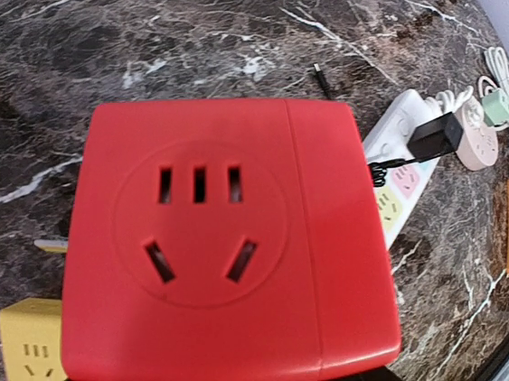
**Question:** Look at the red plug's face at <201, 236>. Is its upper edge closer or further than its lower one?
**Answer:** further

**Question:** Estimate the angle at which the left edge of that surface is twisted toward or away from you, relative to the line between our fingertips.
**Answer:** 6° toward

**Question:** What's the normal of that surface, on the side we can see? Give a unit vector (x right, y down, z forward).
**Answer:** (0.16, -0.37, -0.92)

